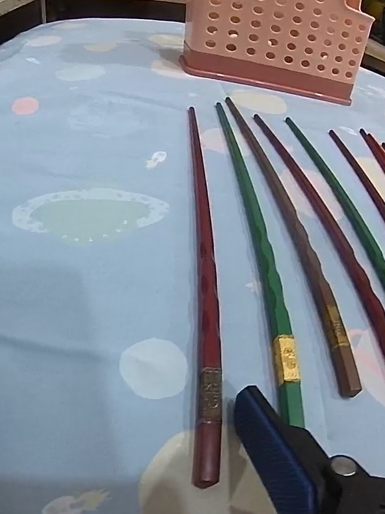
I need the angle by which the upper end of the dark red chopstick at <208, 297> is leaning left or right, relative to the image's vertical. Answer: Left by 2 degrees.
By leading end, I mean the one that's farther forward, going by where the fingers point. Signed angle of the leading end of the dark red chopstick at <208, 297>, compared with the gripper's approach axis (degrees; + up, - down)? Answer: 38
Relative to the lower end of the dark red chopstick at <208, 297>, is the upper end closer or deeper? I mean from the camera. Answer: Deeper.
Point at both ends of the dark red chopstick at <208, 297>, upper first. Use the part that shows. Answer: <190, 107> and <205, 488>
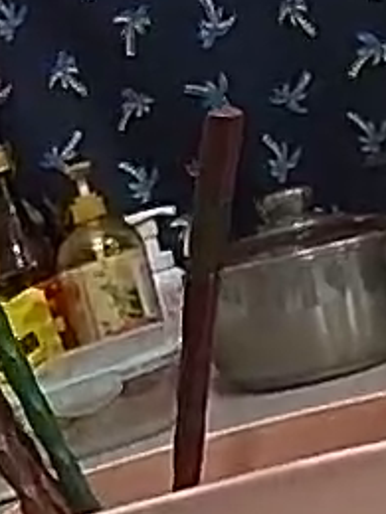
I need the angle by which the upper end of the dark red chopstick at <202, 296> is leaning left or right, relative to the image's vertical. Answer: Right by 6 degrees.
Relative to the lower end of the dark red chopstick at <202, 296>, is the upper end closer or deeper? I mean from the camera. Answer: Closer.
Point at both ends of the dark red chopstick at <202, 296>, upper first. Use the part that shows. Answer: <227, 107> and <185, 489>
